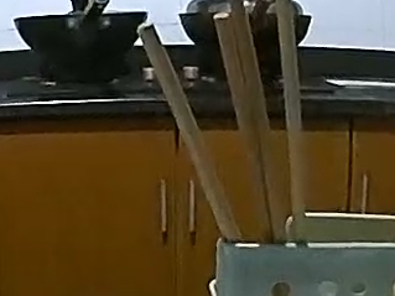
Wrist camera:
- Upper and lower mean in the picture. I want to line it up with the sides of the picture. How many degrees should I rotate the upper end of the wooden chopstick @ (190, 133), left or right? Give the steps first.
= Ends: upper (144, 24); lower (234, 242)
Result: Turn it right by 22 deg.
